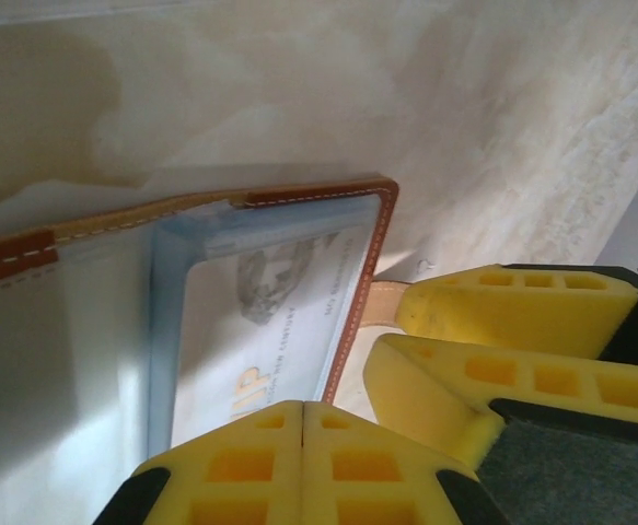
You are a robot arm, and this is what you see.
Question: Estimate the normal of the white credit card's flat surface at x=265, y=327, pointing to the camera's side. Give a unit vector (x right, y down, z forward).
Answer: x=0.71, y=0.45, z=-0.54

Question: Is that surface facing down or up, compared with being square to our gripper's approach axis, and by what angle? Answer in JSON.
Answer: {"direction": "down", "degrees": 13}

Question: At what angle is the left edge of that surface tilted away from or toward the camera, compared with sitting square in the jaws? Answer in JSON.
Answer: {"direction": "toward", "degrees": 44}

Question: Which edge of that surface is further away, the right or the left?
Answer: The right edge.

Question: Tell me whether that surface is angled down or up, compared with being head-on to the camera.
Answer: Down.

